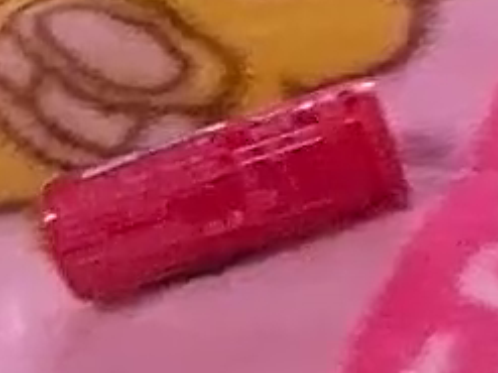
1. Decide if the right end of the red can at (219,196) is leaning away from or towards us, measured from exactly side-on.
towards us
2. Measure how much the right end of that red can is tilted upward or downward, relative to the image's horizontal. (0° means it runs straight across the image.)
upward by 18 deg
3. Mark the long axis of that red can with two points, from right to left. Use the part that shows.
(395,139) and (47,254)
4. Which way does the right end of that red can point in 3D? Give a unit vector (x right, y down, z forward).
(0.95, -0.29, -0.11)
